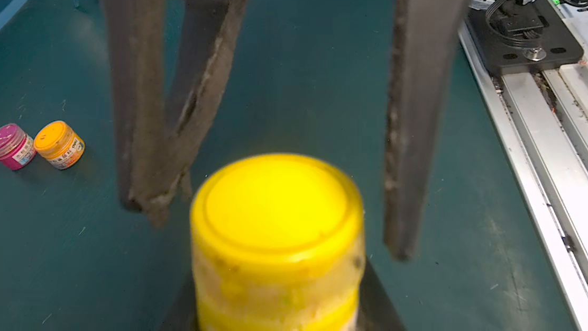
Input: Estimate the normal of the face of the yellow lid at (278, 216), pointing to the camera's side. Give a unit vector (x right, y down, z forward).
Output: (-0.06, -0.72, -0.69)
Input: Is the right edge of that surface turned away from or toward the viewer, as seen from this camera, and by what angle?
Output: 6° toward
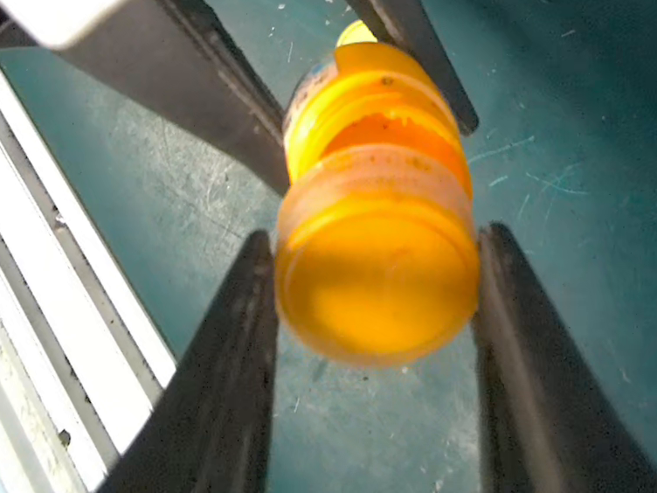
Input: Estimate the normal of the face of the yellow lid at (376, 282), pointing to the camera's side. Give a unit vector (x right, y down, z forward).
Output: (-0.04, 0.59, -0.81)
